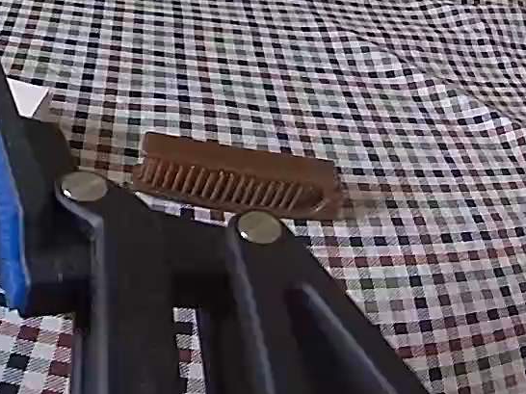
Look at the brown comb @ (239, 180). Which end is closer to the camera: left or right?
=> Left.
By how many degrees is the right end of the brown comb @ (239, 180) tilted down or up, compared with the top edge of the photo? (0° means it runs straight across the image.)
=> Down by 8°.
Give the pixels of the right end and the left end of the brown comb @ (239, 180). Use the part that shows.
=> (343, 192) and (135, 162)
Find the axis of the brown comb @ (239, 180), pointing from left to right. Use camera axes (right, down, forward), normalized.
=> x=0.96, y=0.18, z=0.23
